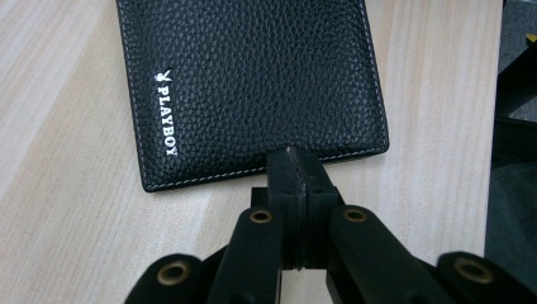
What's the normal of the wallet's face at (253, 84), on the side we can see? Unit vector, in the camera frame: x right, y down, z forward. [0.06, -0.17, -0.98]
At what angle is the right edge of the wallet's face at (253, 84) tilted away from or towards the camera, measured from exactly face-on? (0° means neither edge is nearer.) 0°
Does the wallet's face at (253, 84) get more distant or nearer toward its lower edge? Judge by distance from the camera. nearer
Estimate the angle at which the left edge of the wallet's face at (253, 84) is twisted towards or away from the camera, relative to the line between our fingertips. towards the camera by 3°
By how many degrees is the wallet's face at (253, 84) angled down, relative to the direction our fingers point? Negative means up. -27
